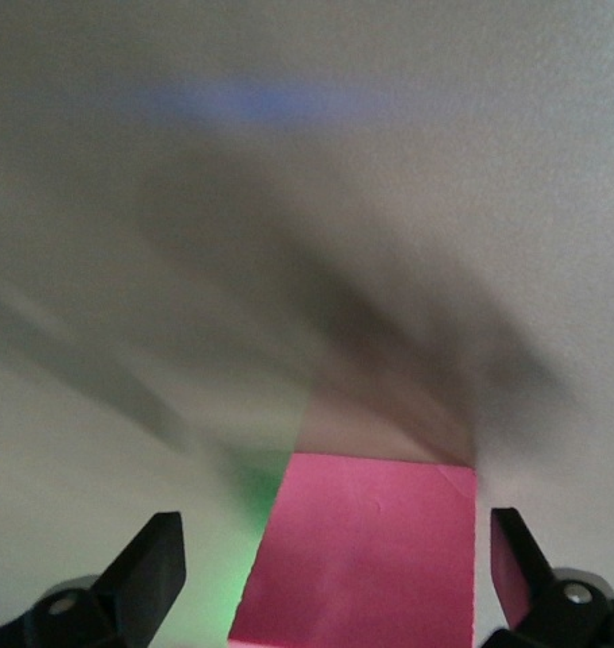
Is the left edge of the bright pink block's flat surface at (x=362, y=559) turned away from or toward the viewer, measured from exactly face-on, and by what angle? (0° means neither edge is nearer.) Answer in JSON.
{"direction": "away", "degrees": 5}
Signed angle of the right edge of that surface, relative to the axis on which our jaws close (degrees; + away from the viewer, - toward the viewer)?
-3
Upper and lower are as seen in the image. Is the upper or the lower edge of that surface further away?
The upper edge
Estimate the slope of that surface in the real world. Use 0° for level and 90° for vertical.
90°
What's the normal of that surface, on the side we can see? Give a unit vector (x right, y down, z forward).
x=-0.14, y=-0.81, z=-0.57
